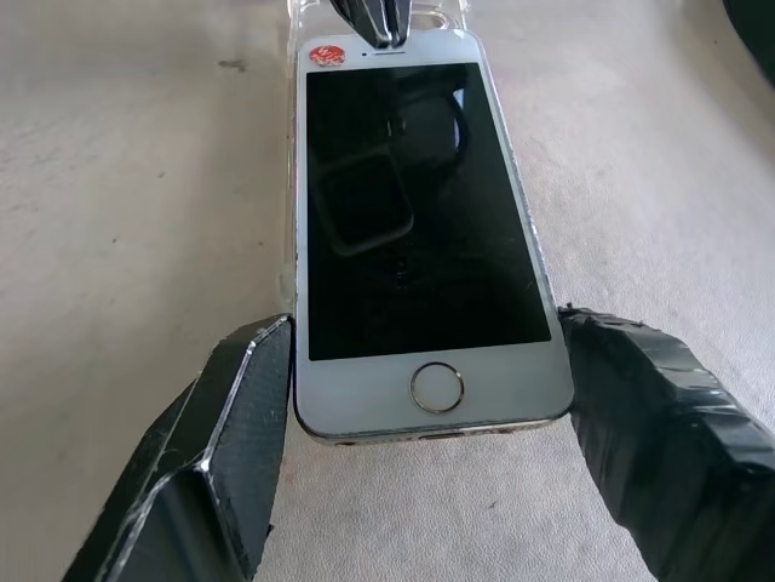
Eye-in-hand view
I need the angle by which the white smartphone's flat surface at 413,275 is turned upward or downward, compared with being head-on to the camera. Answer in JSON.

{"direction": "up", "degrees": 29}

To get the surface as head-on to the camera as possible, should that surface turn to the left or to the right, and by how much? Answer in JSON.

{"turn": "left", "degrees": 3}

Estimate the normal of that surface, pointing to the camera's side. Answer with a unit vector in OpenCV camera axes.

[-0.01, -0.46, -0.89]

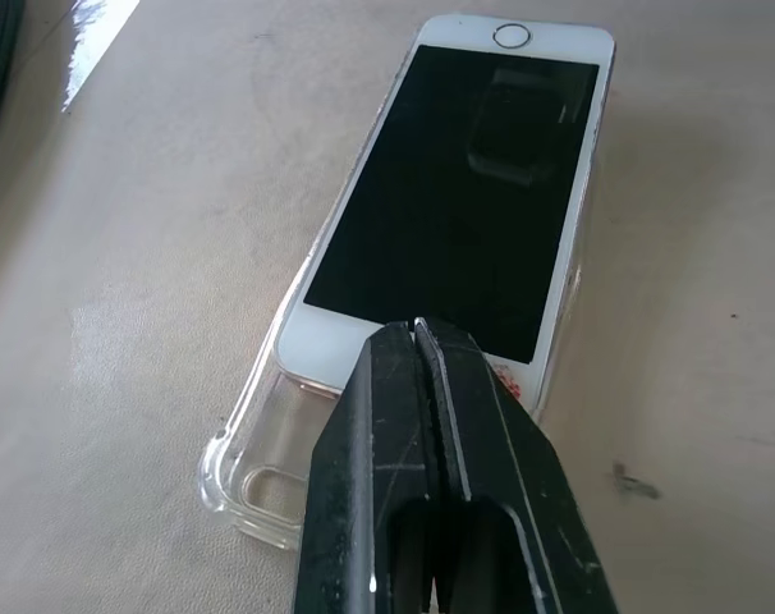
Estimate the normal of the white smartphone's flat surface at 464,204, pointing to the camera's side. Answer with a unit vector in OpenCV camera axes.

[-0.14, -0.41, -0.90]

